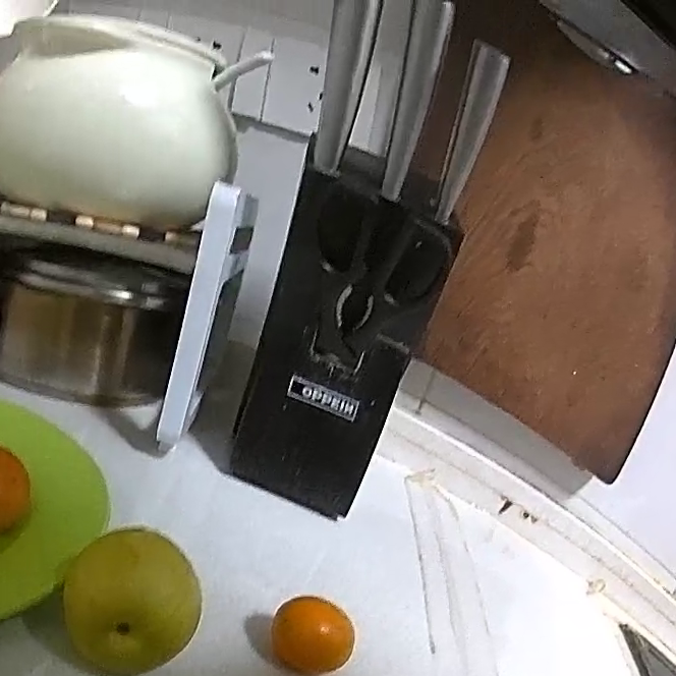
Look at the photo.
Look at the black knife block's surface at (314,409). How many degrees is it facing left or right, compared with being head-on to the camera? right by 3 deg
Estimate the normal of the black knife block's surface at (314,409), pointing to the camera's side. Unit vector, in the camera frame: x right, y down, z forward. x=0.10, y=0.04, z=-0.99
